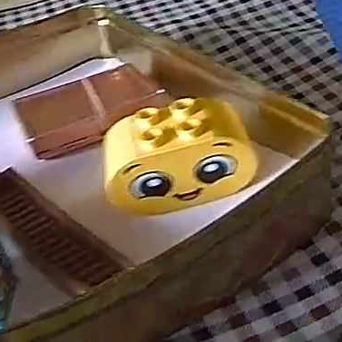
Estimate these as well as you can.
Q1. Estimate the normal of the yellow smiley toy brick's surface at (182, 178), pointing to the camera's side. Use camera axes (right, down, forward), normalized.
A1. [0.13, 0.66, -0.74]

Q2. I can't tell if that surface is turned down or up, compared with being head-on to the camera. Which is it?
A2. down

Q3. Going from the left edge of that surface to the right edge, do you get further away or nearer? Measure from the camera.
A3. further away

